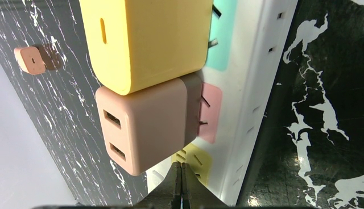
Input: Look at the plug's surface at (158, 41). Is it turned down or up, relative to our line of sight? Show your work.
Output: Normal (right, down, forward): x=0.69, y=0.36, z=-0.63
Result: down
